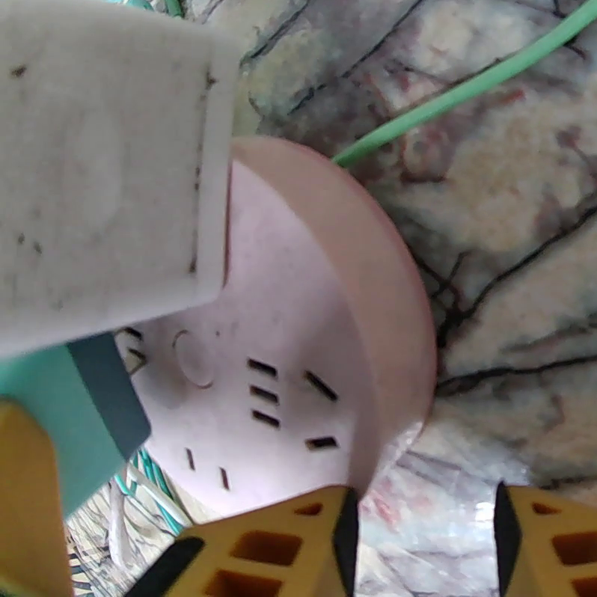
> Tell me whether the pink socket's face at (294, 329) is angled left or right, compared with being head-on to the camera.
left
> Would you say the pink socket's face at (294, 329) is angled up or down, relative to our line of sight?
down
